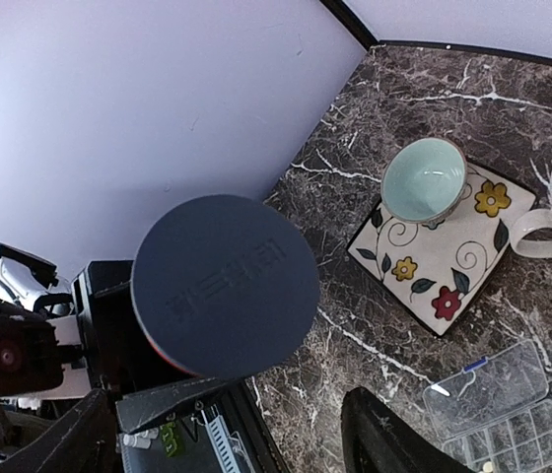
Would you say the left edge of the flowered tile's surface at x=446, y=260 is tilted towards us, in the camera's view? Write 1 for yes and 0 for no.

0

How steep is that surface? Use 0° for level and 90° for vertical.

2 degrees

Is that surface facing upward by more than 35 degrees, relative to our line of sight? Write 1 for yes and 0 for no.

0

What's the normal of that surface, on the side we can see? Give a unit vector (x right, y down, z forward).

[-0.69, -0.42, -0.59]

